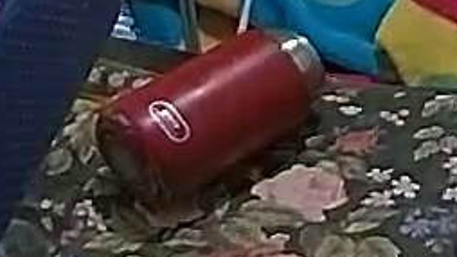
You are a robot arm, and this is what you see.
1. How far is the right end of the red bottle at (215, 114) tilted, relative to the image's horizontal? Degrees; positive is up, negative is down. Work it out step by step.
Ends: right (316, 55); left (113, 170)
Result: 30
